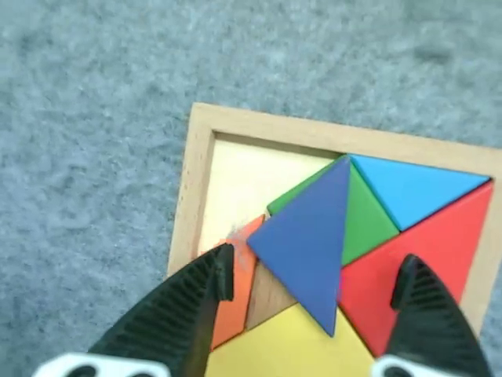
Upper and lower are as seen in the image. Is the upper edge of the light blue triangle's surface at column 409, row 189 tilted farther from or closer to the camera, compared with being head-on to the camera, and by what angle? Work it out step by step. Normal (right, down, forward): x=-0.16, y=0.05, z=-0.99
Result: Closer by 3 degrees.
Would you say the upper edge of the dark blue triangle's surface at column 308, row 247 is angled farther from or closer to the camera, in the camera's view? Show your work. Normal (right, down, forward): x=-0.18, y=0.08, z=-0.98
Result: Closer.
